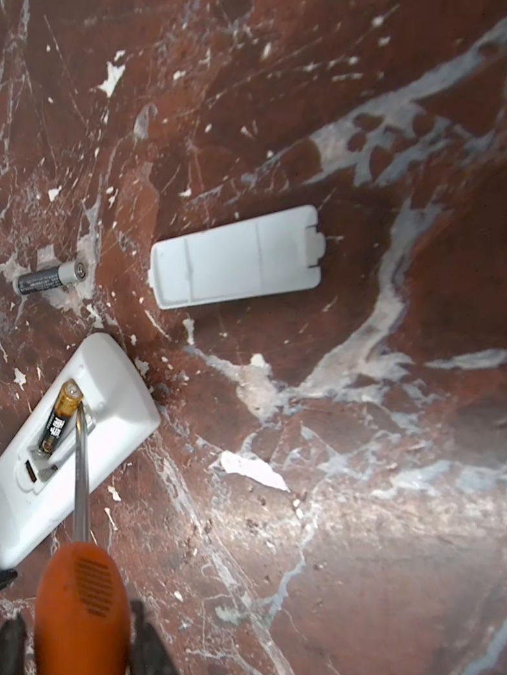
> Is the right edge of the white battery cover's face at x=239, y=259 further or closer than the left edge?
Closer
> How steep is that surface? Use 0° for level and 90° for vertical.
1°
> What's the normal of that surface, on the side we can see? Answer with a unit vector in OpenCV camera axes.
x=-0.30, y=0.18, z=-0.94
